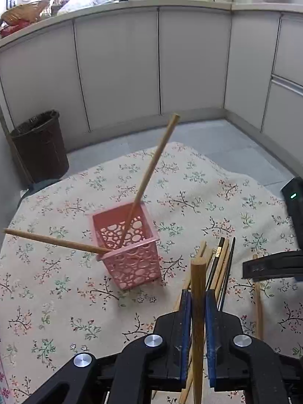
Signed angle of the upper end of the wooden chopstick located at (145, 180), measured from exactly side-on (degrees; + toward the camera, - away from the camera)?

24

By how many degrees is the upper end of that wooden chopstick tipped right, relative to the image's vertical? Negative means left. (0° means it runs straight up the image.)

24

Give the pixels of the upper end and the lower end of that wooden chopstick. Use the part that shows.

(177, 114) and (118, 248)

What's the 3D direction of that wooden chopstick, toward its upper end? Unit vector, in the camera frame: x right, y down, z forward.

x=0.37, y=-0.82, z=-0.44

